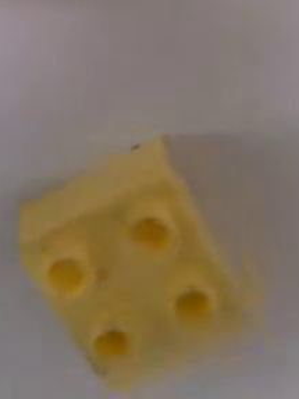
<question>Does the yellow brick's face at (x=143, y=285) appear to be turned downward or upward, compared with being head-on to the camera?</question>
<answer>Down</answer>
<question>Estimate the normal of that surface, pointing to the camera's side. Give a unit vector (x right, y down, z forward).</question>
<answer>[0.11, 0.27, -0.96]</answer>
